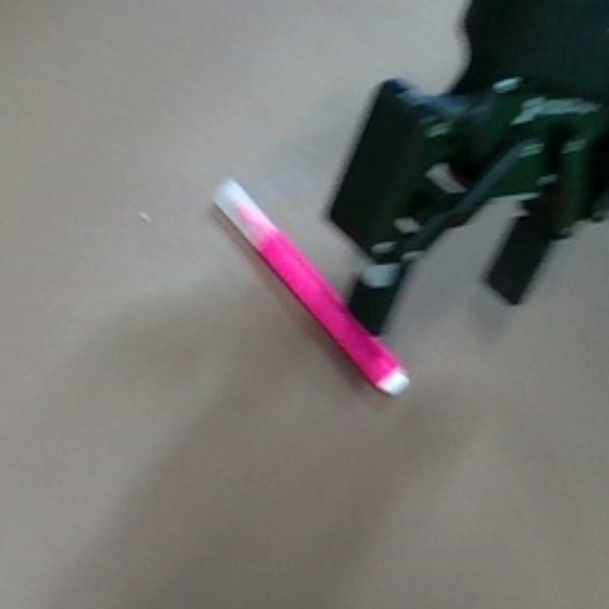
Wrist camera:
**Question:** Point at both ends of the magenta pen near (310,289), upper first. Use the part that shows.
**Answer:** (219,186) and (401,393)

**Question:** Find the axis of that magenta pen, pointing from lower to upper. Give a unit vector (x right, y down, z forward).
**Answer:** x=-0.64, y=-0.73, z=0.23

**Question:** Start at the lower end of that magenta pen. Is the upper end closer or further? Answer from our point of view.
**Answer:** further

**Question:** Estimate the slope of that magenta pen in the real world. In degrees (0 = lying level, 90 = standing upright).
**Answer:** 3°

